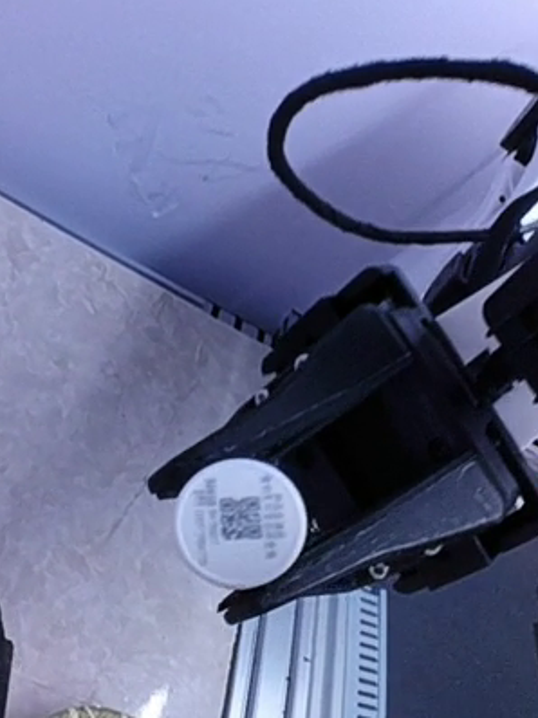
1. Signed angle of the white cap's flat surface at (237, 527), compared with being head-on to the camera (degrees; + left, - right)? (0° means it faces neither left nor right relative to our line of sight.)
4
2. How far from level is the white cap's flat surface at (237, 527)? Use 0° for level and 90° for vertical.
47°
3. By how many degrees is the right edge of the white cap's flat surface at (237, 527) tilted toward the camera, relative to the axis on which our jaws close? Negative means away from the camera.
1
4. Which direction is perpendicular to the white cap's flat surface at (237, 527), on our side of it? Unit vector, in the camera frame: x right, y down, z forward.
(-0.02, -0.20, -0.98)
